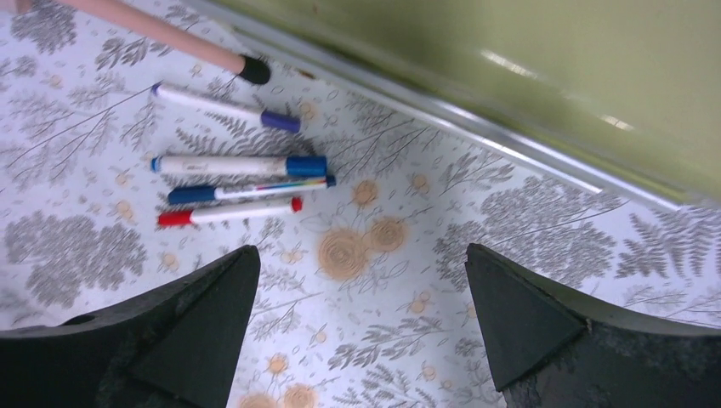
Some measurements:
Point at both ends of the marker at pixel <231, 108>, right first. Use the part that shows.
<300, 126> and <151, 88>
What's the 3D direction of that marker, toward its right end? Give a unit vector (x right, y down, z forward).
[0.96, 0.26, -0.06]
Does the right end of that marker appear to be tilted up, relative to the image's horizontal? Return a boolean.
false
